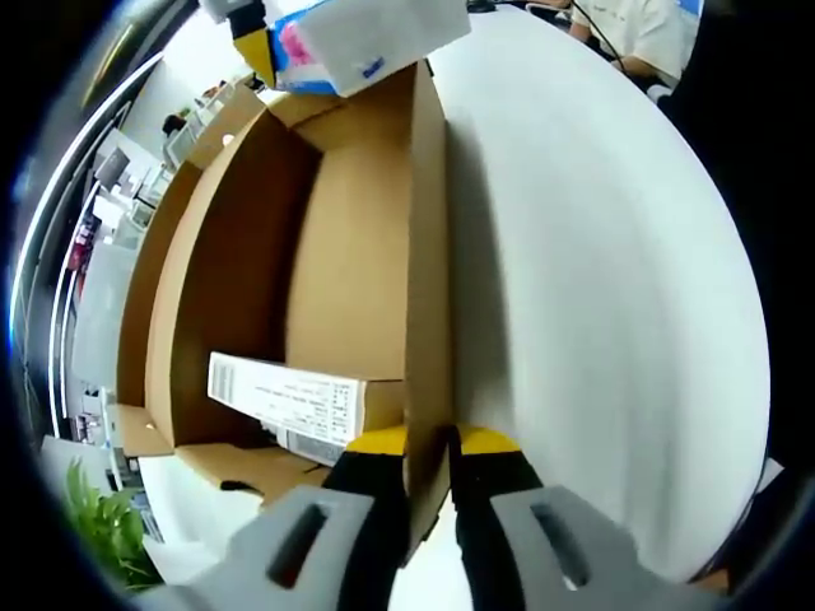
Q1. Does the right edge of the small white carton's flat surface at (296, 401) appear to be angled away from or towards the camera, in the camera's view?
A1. towards the camera

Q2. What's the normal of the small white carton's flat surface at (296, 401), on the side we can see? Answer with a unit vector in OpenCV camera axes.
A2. (-0.30, -0.25, -0.92)

